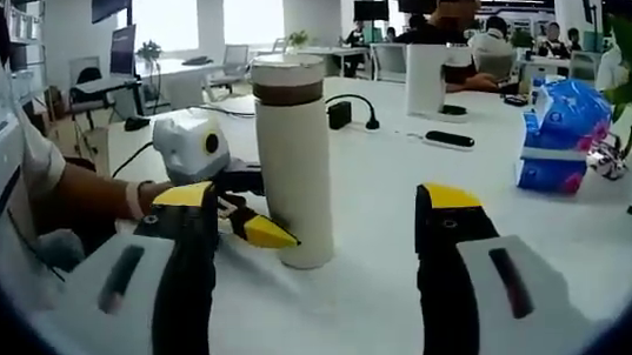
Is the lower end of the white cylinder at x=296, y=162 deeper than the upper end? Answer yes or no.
yes

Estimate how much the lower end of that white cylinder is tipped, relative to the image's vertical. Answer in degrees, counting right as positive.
10

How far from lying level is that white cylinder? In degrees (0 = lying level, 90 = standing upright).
86°

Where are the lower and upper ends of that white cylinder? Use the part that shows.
x=316, y=267 and x=280, y=54

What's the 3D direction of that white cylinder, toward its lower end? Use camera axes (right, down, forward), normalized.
x=0.11, y=0.82, z=0.57

